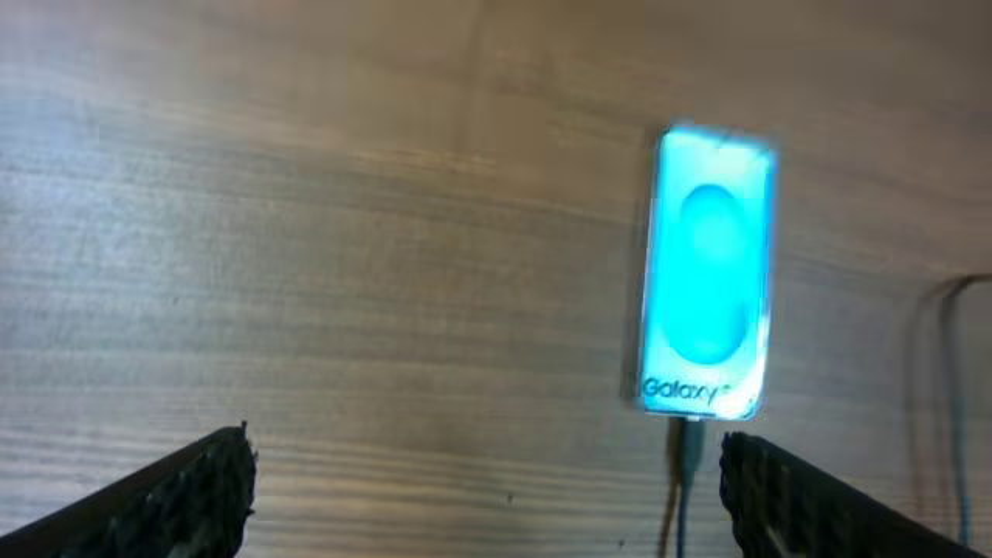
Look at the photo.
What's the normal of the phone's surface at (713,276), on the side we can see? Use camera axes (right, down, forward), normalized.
x=0.21, y=-0.07, z=-0.97
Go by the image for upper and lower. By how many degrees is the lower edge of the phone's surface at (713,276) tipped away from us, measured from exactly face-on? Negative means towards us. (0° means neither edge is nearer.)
-5
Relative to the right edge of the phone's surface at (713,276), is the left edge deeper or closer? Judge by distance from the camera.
Closer
